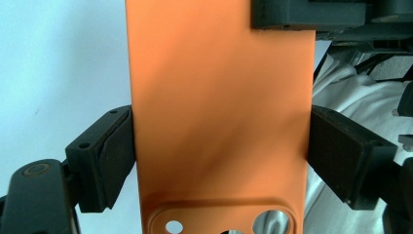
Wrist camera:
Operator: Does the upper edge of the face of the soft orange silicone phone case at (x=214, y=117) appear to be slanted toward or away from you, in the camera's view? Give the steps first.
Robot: Normal (right, down, forward): x=0.03, y=0.20, z=-0.98
Result: toward me
